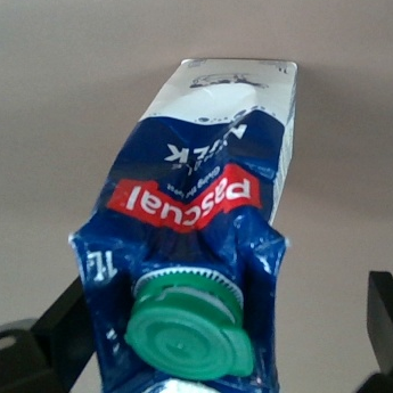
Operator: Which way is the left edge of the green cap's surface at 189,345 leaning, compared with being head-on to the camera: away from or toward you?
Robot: Away
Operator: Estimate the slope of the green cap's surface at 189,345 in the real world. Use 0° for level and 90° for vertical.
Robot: 6°
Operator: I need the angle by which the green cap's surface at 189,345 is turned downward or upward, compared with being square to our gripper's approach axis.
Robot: Down by 20°
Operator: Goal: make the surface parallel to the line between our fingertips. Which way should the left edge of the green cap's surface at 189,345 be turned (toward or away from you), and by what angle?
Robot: Turn it toward me by 9°
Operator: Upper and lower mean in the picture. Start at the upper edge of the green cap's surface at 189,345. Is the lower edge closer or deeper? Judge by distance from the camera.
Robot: Deeper
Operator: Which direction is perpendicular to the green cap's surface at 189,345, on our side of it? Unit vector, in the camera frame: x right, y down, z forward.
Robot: [-0.27, 0.59, -0.76]
